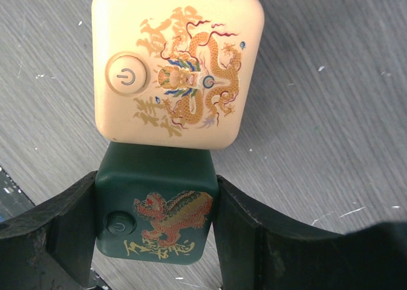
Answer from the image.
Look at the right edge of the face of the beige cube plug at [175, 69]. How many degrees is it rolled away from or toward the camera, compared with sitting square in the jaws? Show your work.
Normal (right, down, forward): [0.14, 0.43, -0.89]
Line between the fingertips: [0.99, 0.00, 0.16]
Result: 0°
